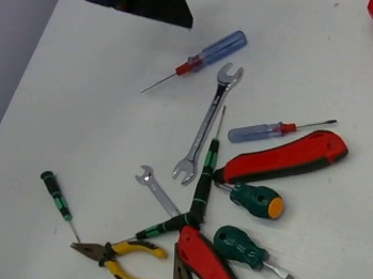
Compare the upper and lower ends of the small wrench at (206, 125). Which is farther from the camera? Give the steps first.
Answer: Ends: upper (234, 63); lower (180, 183)
Axis, lower to upper (right, down, forward): x=0.42, y=-0.86, z=0.29
Result: The upper end.
